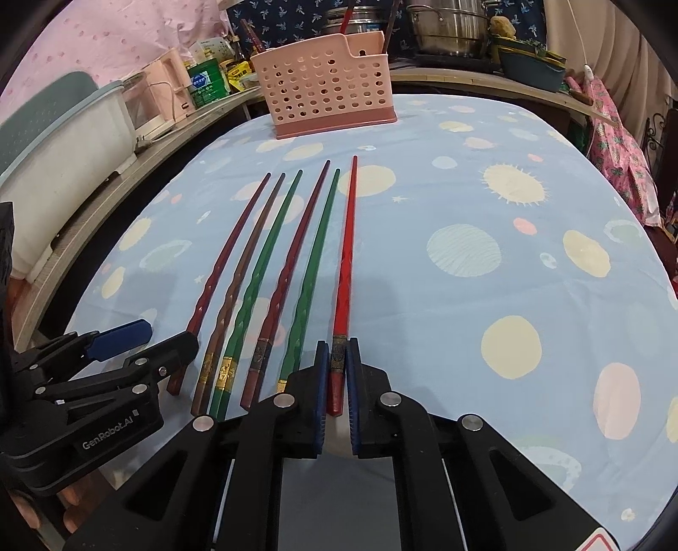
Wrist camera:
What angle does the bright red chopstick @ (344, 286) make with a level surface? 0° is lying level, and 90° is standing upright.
0 degrees
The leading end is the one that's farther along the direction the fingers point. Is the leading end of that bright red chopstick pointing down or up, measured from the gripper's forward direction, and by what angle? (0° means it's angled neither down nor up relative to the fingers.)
38 degrees up
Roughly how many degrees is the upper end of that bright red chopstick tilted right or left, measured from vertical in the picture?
5 degrees right
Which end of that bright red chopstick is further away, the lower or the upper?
upper
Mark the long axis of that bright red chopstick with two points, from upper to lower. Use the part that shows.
(354, 156) and (333, 416)
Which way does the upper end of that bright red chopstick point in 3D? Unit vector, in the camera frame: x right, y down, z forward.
x=0.08, y=-0.78, z=0.63
